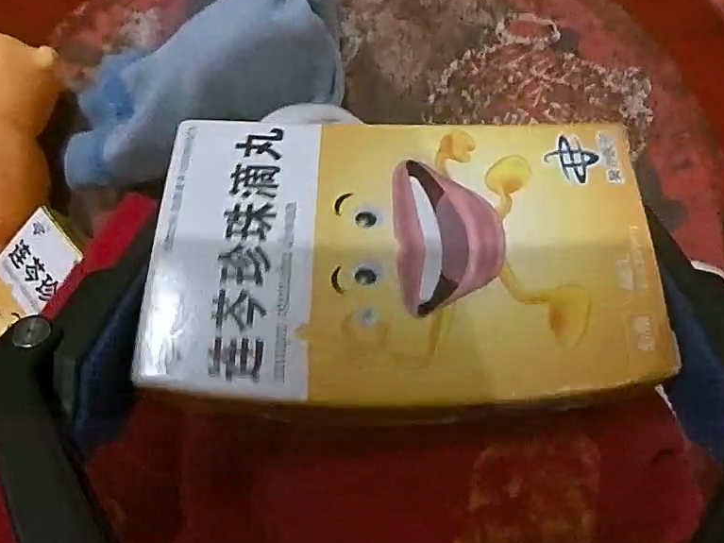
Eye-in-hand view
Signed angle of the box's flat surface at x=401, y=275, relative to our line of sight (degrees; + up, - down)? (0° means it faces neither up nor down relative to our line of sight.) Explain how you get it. Normal (right, down, forward): [-0.02, -0.35, -0.94]
Result: 20
